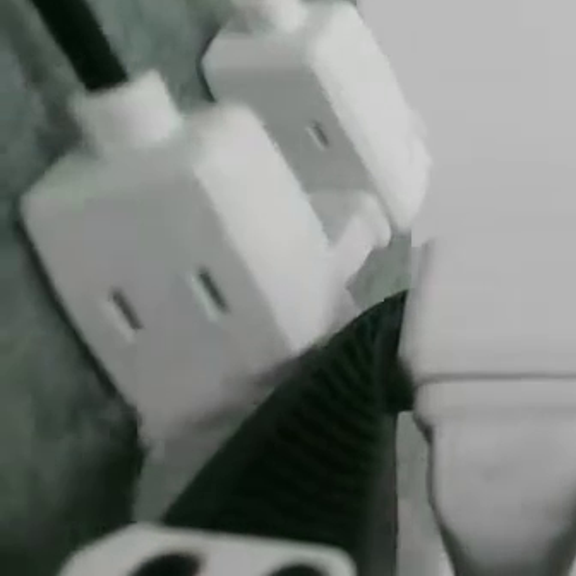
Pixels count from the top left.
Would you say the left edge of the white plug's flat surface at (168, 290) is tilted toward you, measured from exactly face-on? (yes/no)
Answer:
no
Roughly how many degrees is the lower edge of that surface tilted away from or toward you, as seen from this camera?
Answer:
away from me by 40°
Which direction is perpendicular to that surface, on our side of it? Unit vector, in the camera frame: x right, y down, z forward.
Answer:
[-0.26, 0.61, -0.75]
